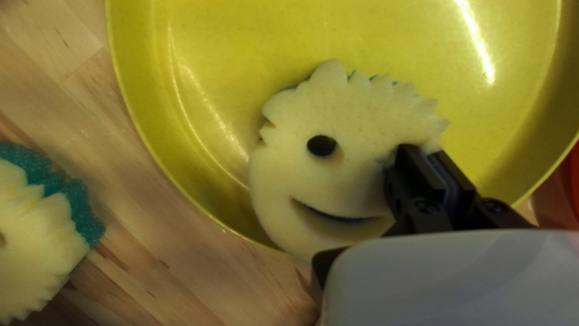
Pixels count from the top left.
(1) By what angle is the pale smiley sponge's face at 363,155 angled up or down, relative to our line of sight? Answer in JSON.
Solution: {"direction": "down", "degrees": 17}
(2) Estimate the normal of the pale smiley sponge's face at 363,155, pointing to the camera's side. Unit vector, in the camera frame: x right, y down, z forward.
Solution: (-0.12, 0.31, -0.94)
